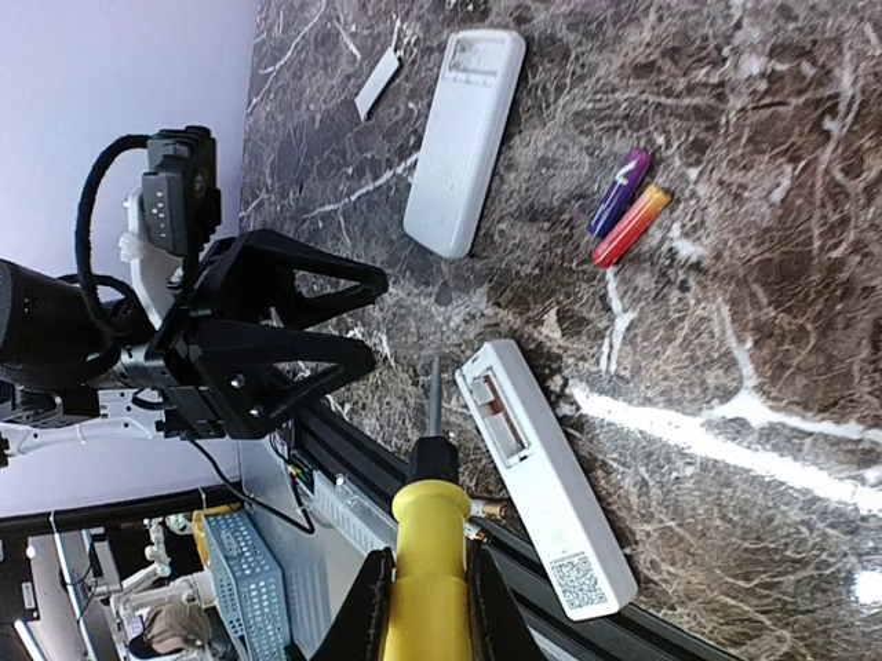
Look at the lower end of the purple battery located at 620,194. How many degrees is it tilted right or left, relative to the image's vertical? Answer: 29 degrees left
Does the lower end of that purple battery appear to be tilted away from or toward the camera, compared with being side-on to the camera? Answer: away
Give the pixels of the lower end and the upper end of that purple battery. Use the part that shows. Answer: 596,236 and 643,151
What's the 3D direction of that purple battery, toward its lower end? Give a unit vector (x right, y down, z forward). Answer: x=-0.36, y=0.75, z=0.56
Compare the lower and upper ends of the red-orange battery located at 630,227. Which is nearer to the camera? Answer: upper
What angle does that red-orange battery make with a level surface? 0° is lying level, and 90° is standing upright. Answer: 1 degree
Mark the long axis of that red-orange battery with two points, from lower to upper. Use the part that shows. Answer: 597,265 and 662,189
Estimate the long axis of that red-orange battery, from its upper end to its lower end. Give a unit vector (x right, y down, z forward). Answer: x=-0.44, y=0.62, z=0.65
